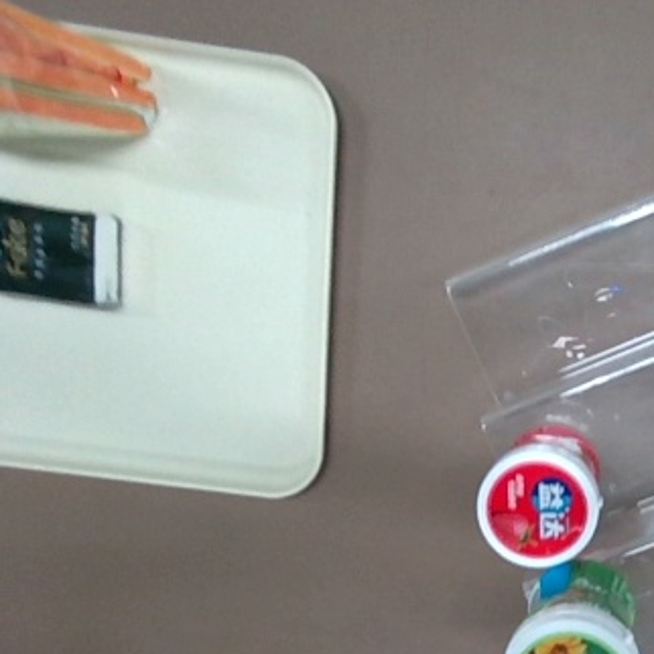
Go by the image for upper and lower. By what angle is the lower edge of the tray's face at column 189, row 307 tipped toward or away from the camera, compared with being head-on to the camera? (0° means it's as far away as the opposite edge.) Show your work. Normal (right, down, forward): x=-0.35, y=0.03, z=-0.93
Result: 1 degree away
